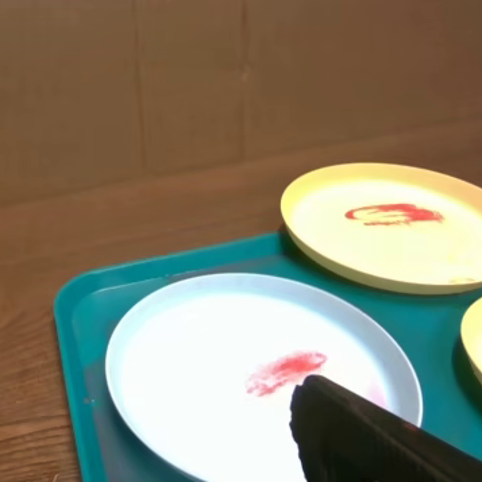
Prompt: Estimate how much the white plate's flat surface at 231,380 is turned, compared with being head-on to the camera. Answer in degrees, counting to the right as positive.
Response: 5

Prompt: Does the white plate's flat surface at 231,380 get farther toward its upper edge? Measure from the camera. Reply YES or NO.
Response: YES

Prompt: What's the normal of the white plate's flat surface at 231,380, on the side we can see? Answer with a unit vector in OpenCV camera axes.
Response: [0.04, -0.85, -0.53]

